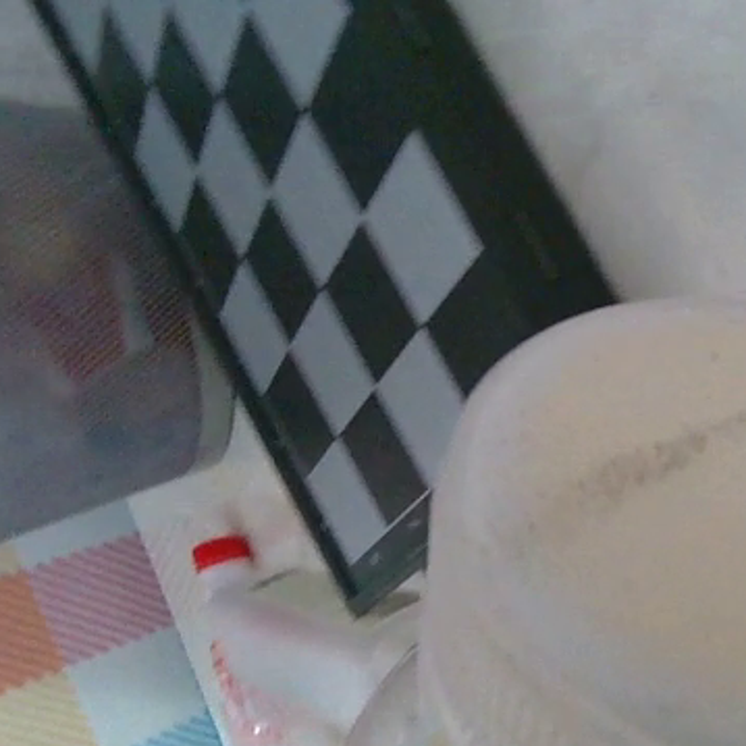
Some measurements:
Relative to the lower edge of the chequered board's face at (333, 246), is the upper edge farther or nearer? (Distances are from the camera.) Nearer
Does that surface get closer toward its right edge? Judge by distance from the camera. Yes
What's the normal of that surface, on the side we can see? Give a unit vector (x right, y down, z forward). (-0.83, 0.23, -0.51)
